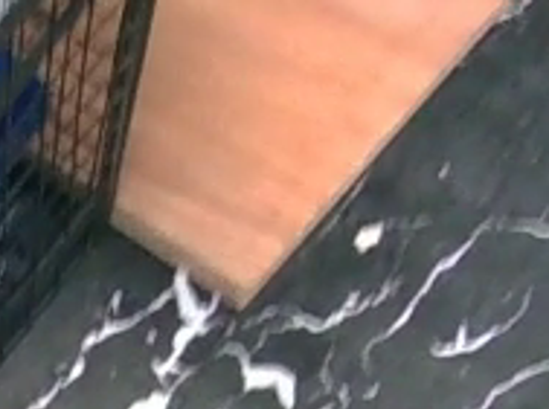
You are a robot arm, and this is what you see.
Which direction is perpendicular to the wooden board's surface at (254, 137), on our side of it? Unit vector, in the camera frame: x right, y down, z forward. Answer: [0.19, -0.45, -0.87]
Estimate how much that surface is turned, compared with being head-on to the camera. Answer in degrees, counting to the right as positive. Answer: 11
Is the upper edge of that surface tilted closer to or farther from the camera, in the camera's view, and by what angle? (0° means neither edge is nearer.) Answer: 30° farther from the camera
